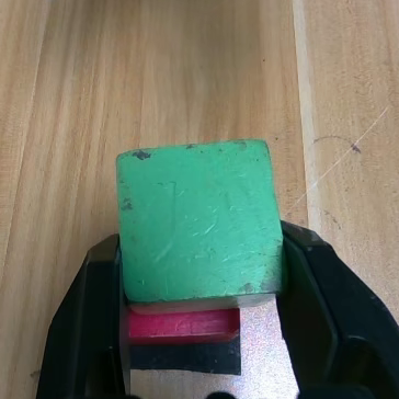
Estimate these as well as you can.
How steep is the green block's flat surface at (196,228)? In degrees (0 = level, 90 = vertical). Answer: 4 degrees
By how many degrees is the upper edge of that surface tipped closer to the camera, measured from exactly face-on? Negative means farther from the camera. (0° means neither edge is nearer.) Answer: -15
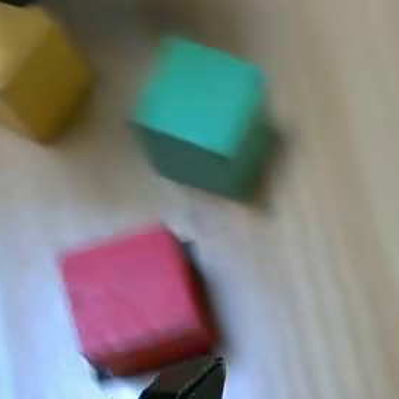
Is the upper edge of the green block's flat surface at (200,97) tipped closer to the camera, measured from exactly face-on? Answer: no
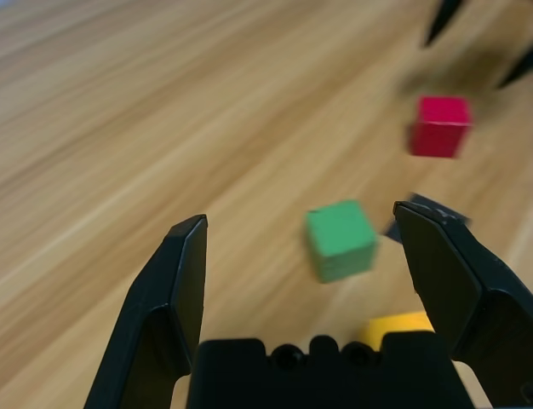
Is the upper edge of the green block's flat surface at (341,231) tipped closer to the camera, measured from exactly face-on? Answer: no
